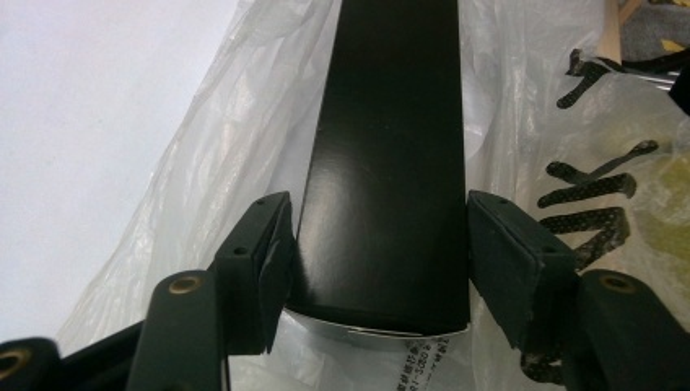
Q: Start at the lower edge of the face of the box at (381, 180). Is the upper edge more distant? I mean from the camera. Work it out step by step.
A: Normal (right, down, forward): (-0.03, -0.42, -0.90)
Result: yes
